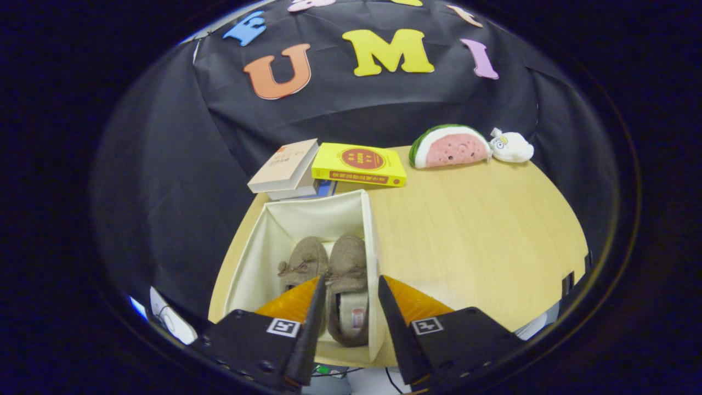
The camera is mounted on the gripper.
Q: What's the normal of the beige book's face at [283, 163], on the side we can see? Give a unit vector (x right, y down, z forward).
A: x=-0.21, y=-0.71, z=-0.68
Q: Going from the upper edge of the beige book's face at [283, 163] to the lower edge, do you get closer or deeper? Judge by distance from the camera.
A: Closer
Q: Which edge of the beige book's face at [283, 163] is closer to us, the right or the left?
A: Right
